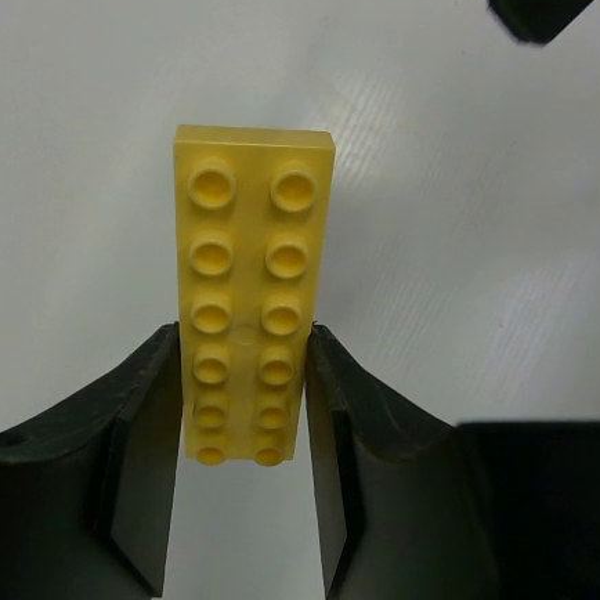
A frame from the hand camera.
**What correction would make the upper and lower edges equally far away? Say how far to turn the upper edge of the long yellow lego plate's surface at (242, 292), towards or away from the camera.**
turn it 34 degrees away from the camera

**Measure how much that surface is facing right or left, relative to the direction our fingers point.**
1 degree right

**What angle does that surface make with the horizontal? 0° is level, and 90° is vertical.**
40 degrees

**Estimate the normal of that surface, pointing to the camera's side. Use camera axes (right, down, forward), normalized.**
x=0.08, y=0.57, z=-0.82

